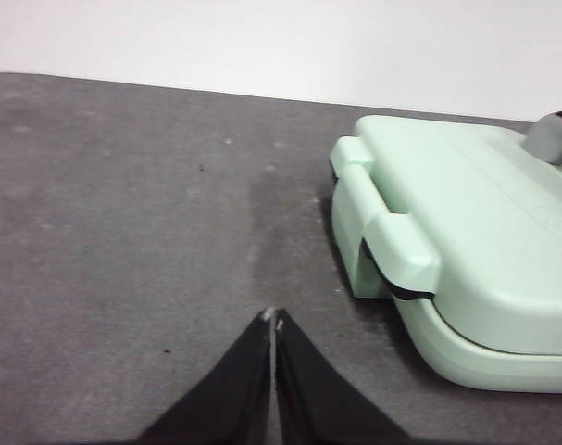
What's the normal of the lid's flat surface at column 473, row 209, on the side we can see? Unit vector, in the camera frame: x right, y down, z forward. (0.09, -0.83, -0.55)
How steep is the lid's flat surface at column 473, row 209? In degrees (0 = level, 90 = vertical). 2 deg
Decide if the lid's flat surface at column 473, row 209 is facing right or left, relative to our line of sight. right
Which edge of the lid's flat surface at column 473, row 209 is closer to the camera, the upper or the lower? the lower edge
